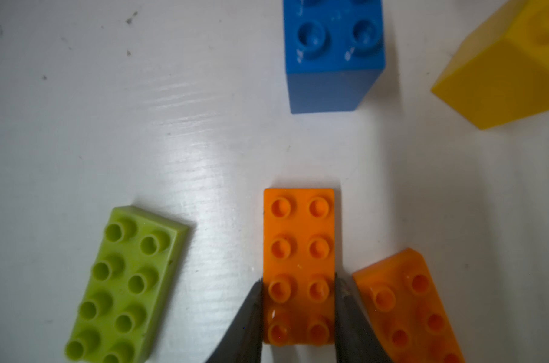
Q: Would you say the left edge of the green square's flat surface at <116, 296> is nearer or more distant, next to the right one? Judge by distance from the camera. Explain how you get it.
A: Normal (right, down, forward): (-0.09, 0.00, -1.00)
Result: more distant
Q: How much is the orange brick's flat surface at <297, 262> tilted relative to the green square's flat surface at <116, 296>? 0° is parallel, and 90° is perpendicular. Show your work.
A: Normal (right, down, forward): (-0.08, -0.06, -1.00)
Other normal: (-0.09, 0.00, -1.00)
Result: 3 deg
